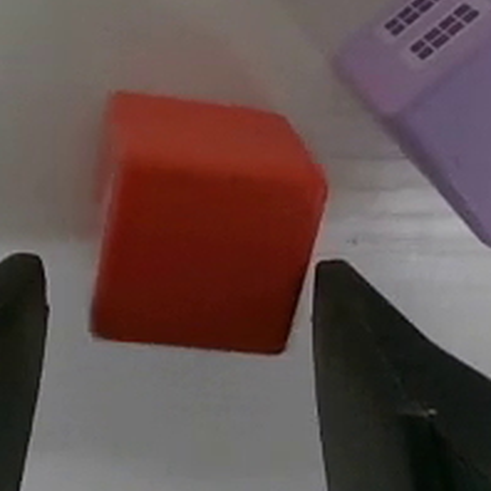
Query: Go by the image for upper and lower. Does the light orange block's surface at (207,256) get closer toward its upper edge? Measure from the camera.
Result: Yes
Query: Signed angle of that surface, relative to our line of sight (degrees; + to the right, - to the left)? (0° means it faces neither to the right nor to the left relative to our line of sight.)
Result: 9
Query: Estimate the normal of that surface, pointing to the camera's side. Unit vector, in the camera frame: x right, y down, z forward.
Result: [0.17, 0.42, -0.89]
